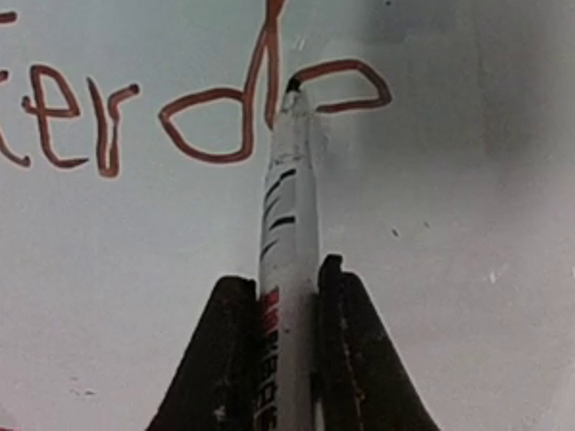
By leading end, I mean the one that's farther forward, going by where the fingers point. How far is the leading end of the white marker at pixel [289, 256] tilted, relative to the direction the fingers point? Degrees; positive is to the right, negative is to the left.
1
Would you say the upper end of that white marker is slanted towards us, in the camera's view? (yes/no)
no
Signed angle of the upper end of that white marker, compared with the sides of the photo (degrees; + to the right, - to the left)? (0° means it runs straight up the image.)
1
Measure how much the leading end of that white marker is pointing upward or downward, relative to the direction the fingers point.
down by 17°
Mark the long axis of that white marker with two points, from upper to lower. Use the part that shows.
[292, 81] and [286, 430]
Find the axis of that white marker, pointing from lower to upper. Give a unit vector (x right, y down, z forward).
[0.01, -0.50, 0.86]
